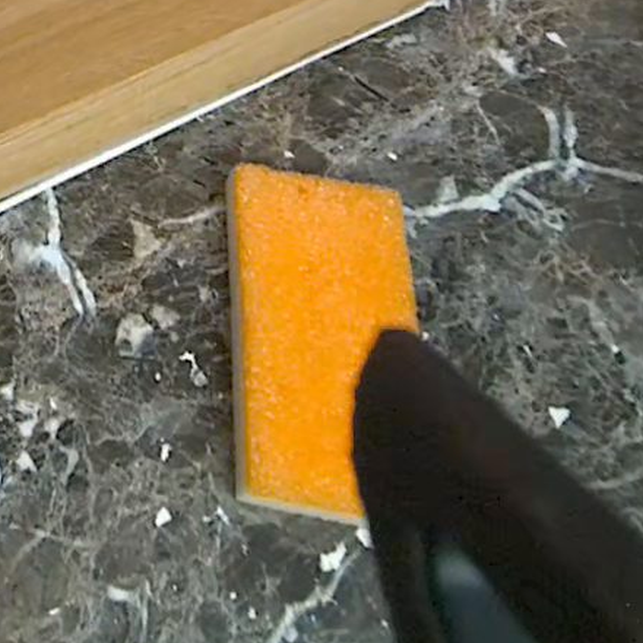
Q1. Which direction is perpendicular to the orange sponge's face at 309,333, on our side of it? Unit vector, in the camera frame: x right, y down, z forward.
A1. (0.30, -0.28, -0.91)

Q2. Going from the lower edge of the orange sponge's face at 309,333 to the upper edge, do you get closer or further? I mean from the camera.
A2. further

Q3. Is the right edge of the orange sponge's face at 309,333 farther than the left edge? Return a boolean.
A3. true

